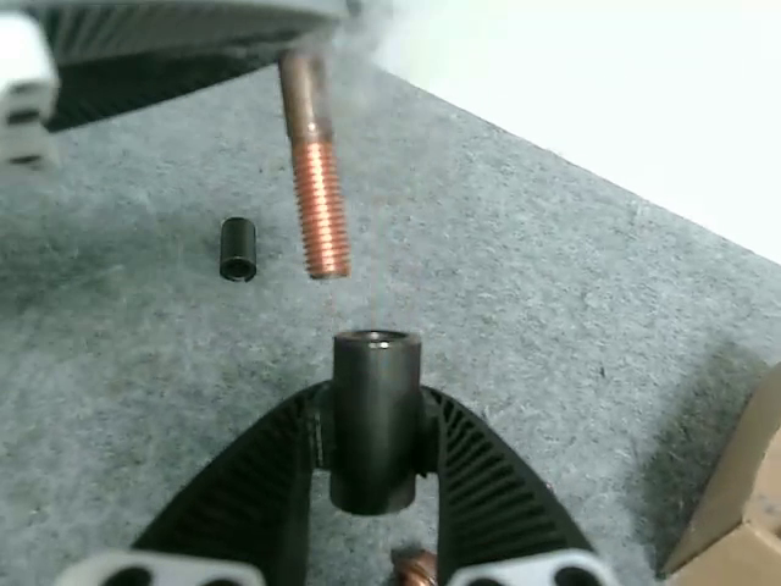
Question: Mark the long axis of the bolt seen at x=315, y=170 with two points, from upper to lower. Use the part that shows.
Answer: x=299, y=51 and x=329, y=278

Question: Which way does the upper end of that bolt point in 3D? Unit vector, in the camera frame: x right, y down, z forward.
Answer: [-0.13, -0.99, 0.05]

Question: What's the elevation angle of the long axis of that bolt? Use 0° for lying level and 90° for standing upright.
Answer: 41 degrees.

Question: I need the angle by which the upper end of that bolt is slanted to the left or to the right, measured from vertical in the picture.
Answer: 7 degrees to the left.

